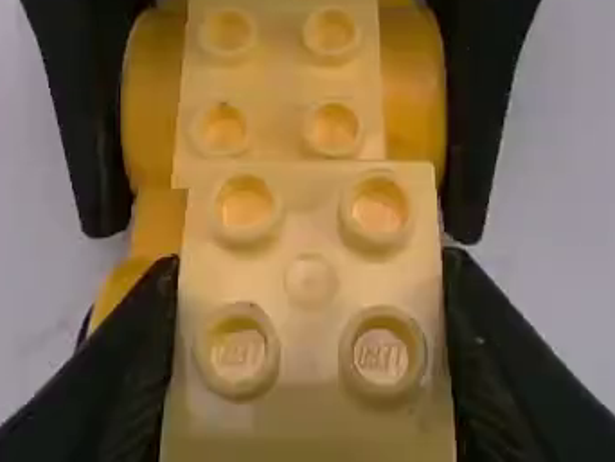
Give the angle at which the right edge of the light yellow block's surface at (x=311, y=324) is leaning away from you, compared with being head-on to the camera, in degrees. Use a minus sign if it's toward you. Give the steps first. Normal (right, down, forward): x=-0.04, y=-0.22, z=-0.97
Result: -2
